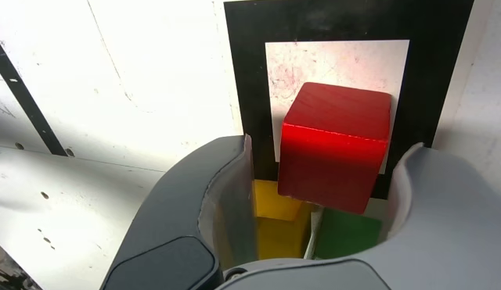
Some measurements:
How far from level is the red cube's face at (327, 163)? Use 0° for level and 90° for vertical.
3°
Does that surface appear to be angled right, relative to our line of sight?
no
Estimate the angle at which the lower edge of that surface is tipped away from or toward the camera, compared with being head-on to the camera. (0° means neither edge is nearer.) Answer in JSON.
{"direction": "away", "degrees": 36}
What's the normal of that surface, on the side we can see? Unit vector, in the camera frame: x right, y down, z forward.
x=-0.37, y=0.53, z=-0.76
